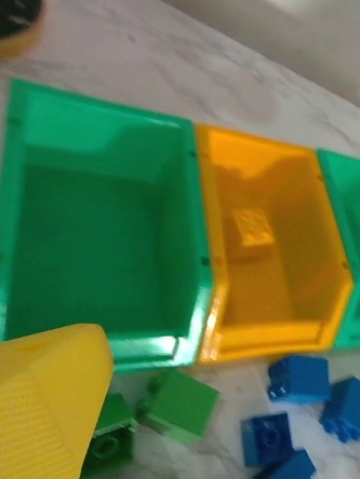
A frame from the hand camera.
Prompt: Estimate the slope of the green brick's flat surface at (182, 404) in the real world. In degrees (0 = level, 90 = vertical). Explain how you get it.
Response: Normal (right, down, forward): [0.32, -0.45, -0.83]
Up: [0.33, -0.44, -0.84]
Result: 1 deg.

